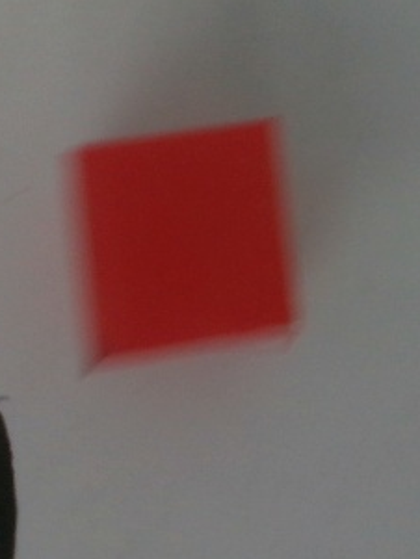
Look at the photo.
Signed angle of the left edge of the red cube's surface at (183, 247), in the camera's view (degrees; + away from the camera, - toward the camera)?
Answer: -2
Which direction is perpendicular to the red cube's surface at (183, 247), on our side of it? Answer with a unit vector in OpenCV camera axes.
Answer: [0.07, 0.03, -1.00]
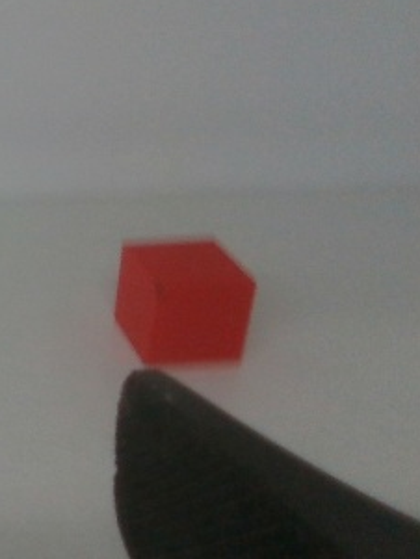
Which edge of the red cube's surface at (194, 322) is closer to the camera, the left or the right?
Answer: The left edge.
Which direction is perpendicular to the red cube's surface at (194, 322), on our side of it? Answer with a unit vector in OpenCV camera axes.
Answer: [0.35, 0.45, -0.82]
